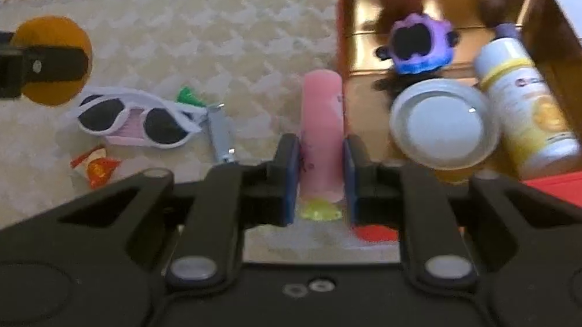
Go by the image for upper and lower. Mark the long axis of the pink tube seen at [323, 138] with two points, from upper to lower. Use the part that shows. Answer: [326, 70] and [319, 206]
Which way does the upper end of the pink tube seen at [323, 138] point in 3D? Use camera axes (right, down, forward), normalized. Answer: [0.09, -0.84, 0.54]
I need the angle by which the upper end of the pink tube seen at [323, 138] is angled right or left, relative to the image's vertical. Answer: right by 3°
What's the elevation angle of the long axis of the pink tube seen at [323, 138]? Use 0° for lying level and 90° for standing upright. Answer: 5°
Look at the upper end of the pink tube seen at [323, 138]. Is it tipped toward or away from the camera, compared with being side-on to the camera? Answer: away
